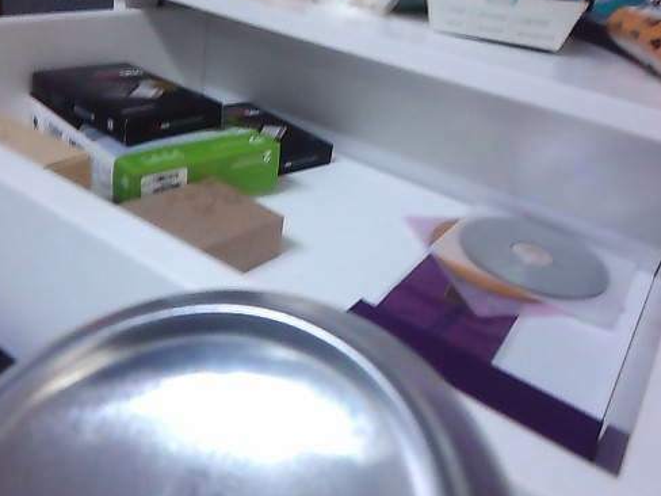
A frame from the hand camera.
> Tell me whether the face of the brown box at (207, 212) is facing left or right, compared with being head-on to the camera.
Right.
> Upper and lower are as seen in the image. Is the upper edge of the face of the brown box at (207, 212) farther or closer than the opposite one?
Farther.
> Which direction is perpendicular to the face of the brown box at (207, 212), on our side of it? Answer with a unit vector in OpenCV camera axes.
(0.18, -0.85, -0.50)
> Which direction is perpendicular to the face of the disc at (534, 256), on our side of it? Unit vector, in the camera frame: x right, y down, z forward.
(0.16, -0.84, -0.52)
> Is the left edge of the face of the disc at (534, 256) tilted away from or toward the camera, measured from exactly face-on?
Toward.
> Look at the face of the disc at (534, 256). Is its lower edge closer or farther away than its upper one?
Closer.
